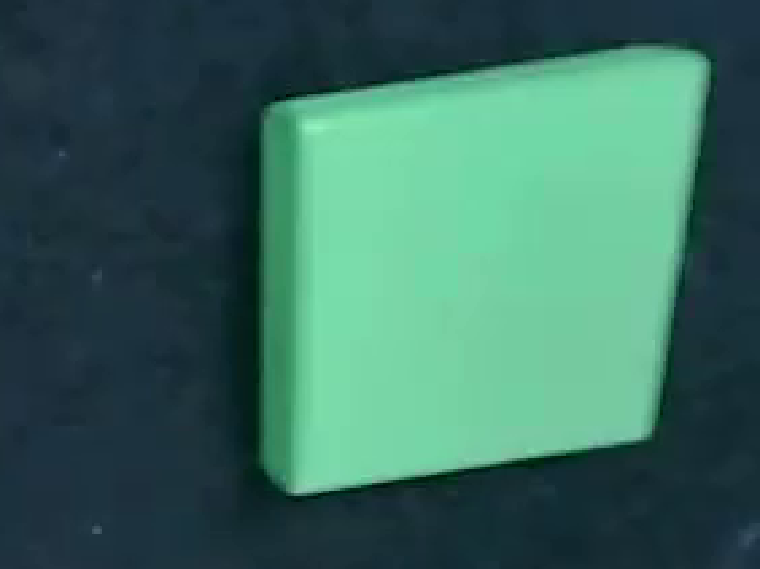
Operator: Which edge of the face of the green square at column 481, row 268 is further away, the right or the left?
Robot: the right edge
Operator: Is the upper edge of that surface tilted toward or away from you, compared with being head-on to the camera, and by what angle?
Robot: toward me by 17 deg
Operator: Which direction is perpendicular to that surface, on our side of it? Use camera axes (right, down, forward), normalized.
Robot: [0.39, 0.27, -0.88]
